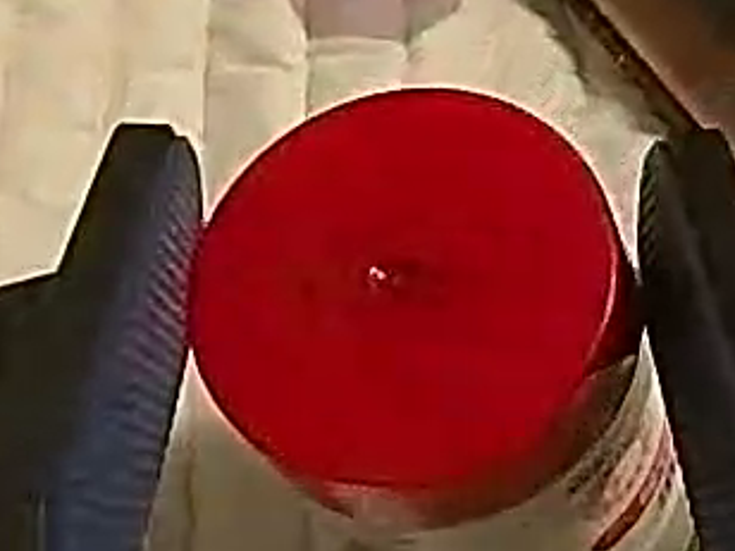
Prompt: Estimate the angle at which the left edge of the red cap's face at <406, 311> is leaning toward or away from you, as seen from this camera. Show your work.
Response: Normal (right, down, forward): x=-0.13, y=-0.30, z=-0.94
Result: 6° away from me

